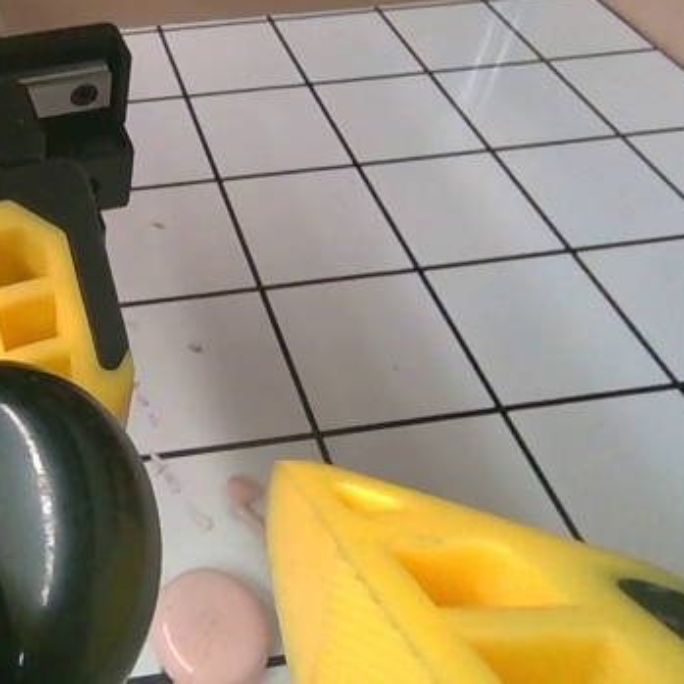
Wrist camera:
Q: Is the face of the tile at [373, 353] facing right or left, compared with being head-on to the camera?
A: right
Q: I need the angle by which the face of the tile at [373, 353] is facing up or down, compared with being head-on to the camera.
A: up by 37 degrees
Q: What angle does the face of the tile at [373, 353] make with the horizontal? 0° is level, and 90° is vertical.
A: 0 degrees
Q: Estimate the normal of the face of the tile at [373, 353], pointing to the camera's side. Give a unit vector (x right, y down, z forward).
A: (0.22, -0.60, -0.77)
